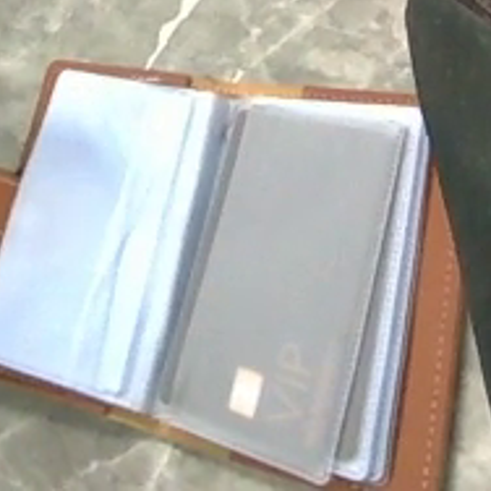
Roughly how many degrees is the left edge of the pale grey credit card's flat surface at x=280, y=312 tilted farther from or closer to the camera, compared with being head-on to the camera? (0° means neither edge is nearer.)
farther by 27°
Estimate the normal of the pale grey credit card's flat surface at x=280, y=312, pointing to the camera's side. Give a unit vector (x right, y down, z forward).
x=-0.48, y=-0.18, z=-0.86
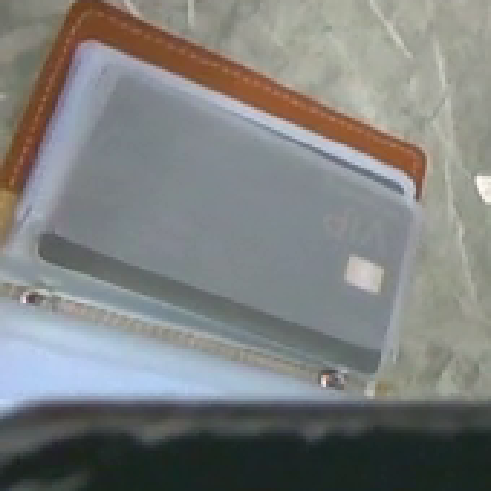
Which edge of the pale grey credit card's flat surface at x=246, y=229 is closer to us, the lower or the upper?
lower
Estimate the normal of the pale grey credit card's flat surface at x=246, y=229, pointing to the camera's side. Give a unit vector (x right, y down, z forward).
x=0.48, y=-0.37, z=-0.79
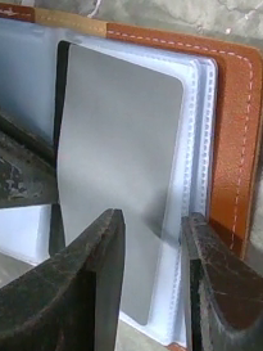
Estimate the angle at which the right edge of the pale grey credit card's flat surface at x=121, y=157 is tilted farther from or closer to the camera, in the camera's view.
closer by 41°
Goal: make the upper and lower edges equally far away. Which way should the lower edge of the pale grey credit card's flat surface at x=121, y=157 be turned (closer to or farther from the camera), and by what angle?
turn it closer to the camera by 16°
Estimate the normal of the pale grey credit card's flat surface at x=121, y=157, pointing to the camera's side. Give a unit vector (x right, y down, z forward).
x=-0.62, y=0.24, z=-0.75
